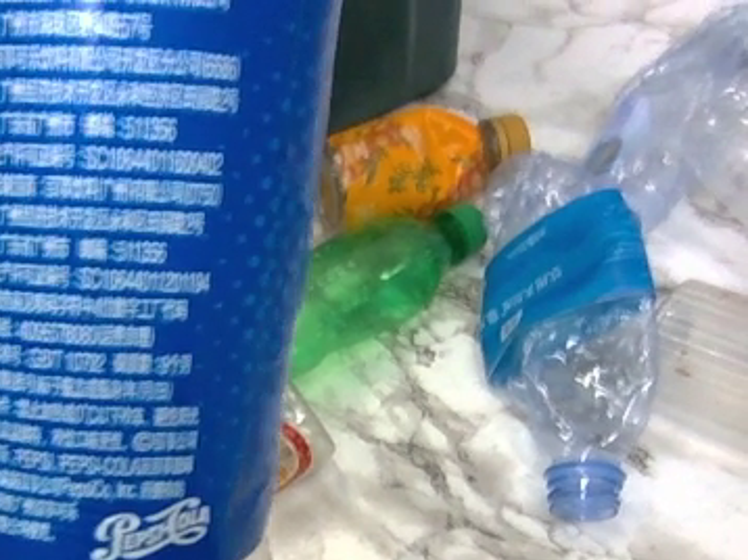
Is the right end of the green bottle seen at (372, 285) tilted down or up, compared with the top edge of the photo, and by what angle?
36° up
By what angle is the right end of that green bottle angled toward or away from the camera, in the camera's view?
37° away from the camera
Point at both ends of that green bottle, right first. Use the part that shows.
(478, 209) and (277, 353)
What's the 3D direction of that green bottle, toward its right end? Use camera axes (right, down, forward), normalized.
(0.66, -0.46, 0.59)
